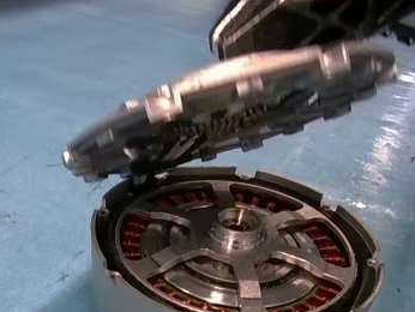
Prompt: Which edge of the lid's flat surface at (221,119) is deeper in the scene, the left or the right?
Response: Right.

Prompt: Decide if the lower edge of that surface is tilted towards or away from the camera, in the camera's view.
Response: Away.

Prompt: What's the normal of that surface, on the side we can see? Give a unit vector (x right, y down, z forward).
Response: [0.27, 0.93, -0.24]

